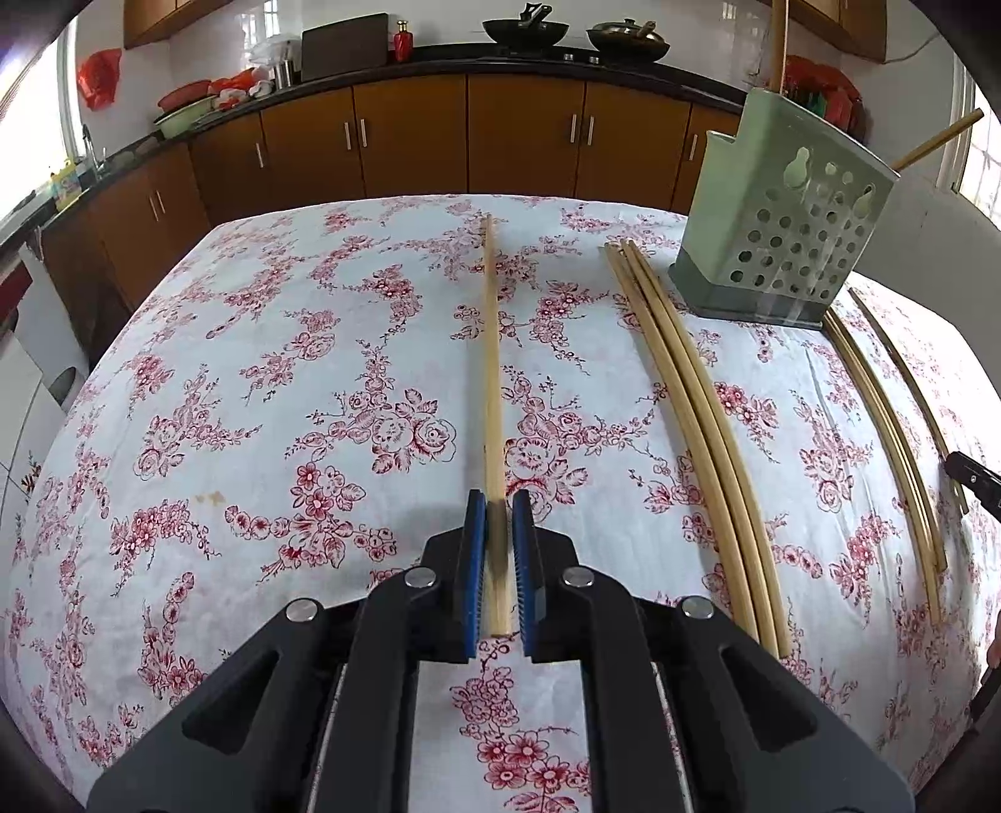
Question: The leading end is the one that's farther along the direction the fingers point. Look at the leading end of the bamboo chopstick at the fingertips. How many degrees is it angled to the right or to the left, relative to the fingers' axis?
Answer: to the left by 2 deg

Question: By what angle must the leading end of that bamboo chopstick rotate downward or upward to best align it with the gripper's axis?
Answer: turn it downward by 36 deg

